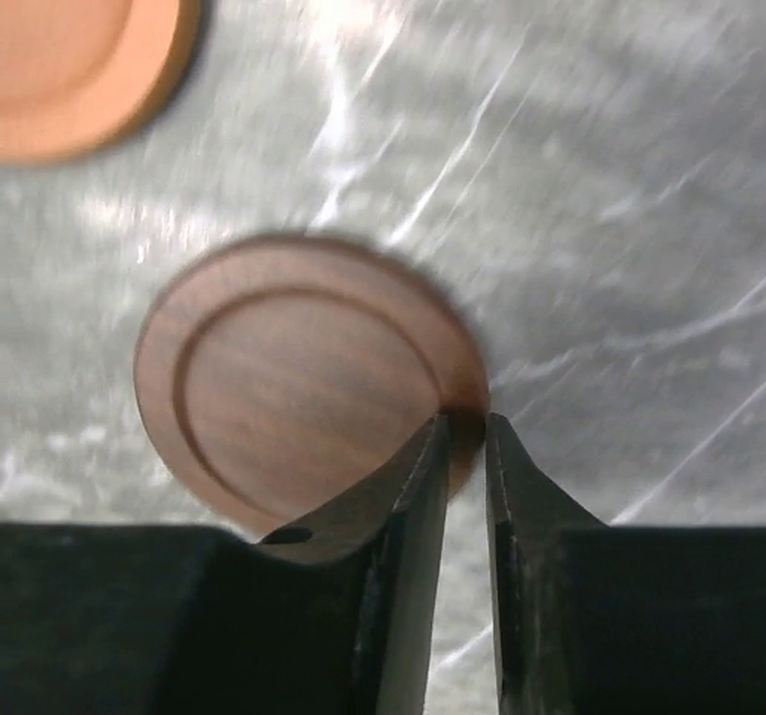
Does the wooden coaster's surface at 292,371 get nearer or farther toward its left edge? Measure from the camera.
Farther
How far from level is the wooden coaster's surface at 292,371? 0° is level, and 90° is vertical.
1 deg
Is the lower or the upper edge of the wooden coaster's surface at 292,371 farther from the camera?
Lower
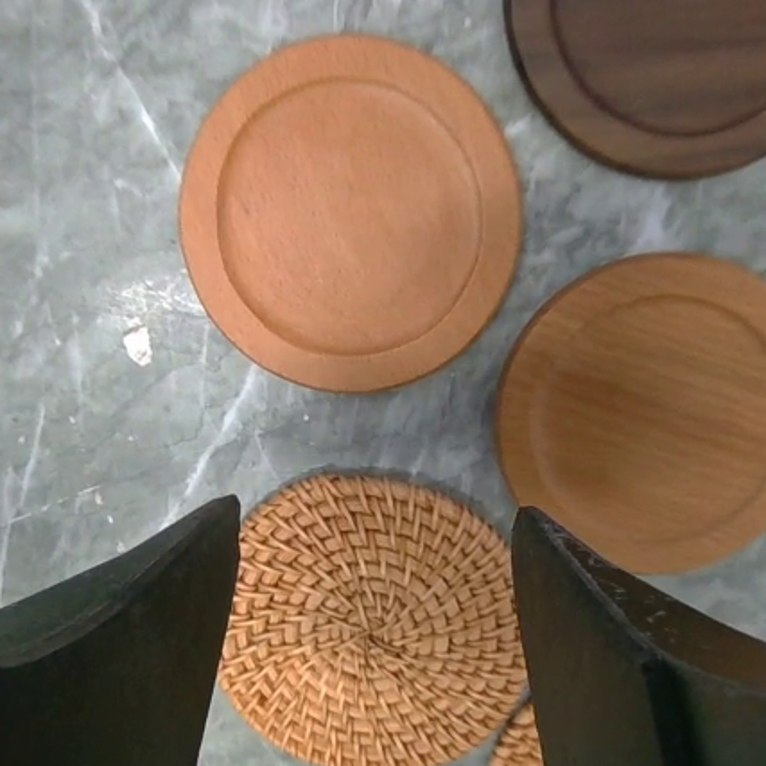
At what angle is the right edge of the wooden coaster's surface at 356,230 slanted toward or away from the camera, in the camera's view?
Toward by 6 deg
